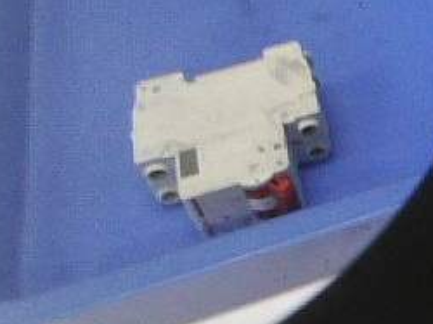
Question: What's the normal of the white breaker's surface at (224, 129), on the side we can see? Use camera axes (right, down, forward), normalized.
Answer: [-0.25, -0.51, -0.82]

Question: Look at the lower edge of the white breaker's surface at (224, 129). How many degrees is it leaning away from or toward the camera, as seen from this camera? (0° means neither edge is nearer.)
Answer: 34 degrees toward

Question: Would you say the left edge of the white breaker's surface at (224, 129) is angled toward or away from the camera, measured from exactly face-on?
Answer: away

